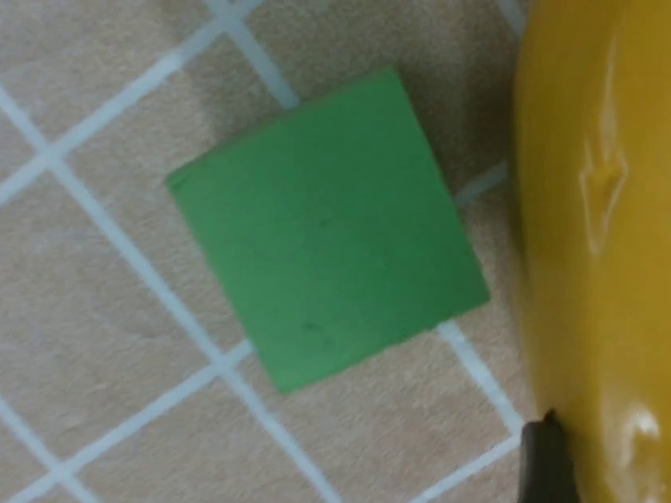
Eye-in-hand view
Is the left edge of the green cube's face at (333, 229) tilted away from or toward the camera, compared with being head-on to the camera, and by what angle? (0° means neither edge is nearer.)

2 deg away

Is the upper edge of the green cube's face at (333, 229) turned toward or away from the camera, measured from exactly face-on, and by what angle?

8 deg toward

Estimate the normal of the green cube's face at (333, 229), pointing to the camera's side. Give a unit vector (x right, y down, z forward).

(-0.03, 0.17, -0.99)

